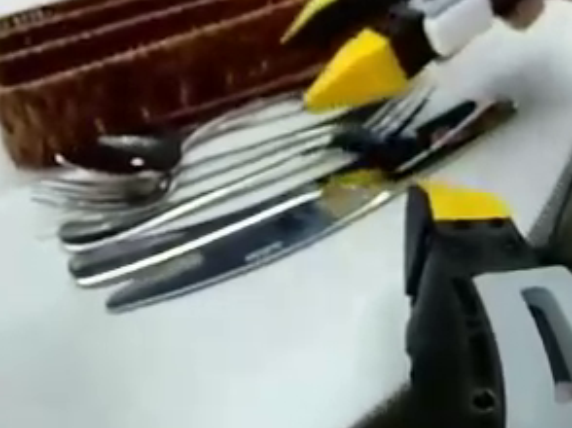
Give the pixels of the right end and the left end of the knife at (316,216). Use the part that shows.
(512,101) and (100,286)
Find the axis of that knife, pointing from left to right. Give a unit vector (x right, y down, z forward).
(0.89, -0.35, 0.30)
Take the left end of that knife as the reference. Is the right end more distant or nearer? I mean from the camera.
more distant
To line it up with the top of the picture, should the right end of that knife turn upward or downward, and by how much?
turn it 24 degrees down
